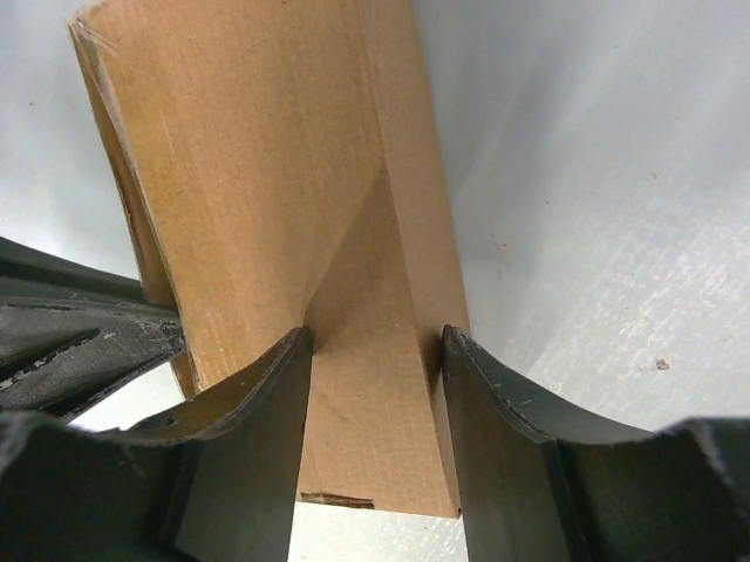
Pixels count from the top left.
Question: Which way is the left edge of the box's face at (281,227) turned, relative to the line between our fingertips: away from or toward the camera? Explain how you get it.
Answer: Normal (right, down, forward): x=-0.31, y=0.30, z=-0.90
Line between the fingertips: x=1.00, y=-0.01, z=-0.01
Result: away

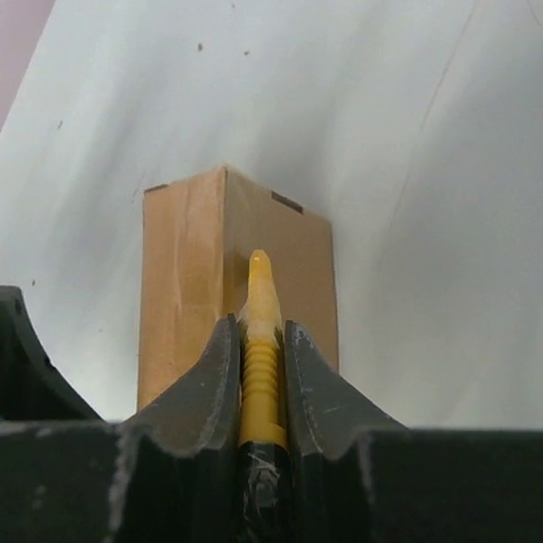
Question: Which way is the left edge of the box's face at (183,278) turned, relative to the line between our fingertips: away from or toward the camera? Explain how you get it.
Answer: Normal (right, down, forward): x=-0.58, y=-0.16, z=-0.80
Line between the fingertips: x=1.00, y=-0.01, z=-0.01
Result: away

